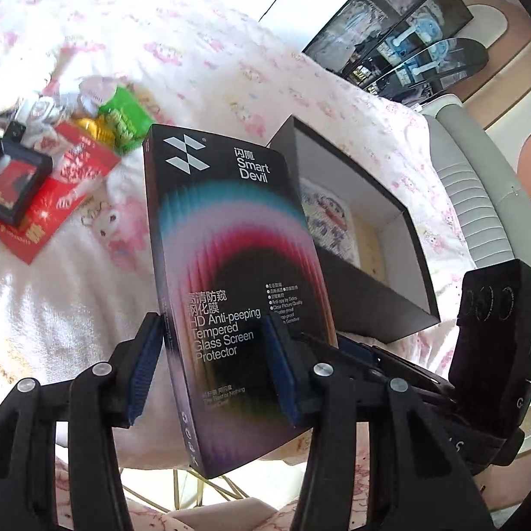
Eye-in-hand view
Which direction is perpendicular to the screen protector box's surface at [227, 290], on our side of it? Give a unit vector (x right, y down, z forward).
x=0.59, y=-0.27, z=-0.76

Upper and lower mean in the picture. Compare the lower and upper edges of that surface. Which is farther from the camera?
upper

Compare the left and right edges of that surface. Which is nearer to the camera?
left

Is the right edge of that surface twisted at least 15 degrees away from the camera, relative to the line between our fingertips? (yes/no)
yes

